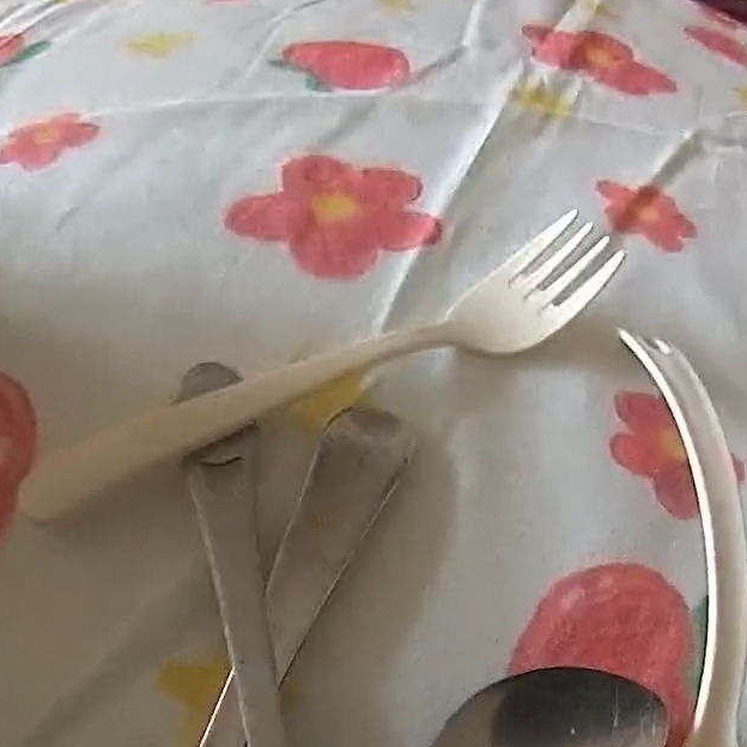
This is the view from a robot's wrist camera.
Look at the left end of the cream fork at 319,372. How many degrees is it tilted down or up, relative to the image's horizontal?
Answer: Down by 21 degrees
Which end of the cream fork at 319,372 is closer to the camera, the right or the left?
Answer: The left end
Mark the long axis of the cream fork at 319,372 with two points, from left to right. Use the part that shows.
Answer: 18,506 and 632,276
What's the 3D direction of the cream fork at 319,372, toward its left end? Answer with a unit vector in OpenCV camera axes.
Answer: (-0.87, 0.33, -0.36)
